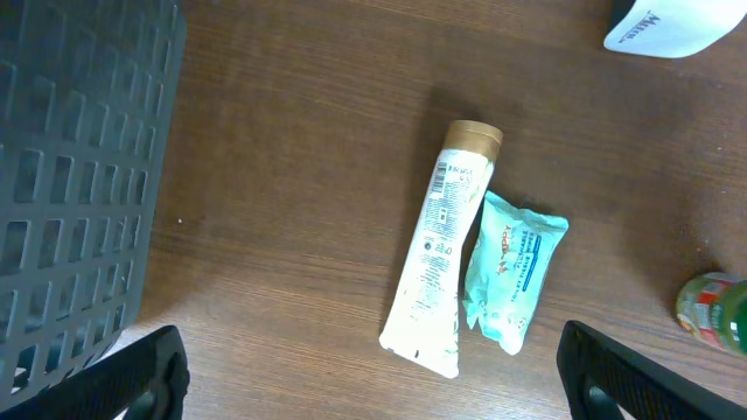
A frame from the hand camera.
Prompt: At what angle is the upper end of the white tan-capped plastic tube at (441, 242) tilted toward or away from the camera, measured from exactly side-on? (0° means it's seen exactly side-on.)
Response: 7° toward

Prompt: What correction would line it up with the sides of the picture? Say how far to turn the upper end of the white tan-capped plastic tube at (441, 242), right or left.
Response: Turn it 14° left

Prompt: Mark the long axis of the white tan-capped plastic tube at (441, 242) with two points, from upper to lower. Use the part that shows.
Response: (472, 121) and (409, 365)

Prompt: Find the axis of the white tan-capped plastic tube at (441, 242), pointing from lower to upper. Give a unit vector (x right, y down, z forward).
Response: [0.23, -0.97, -0.08]

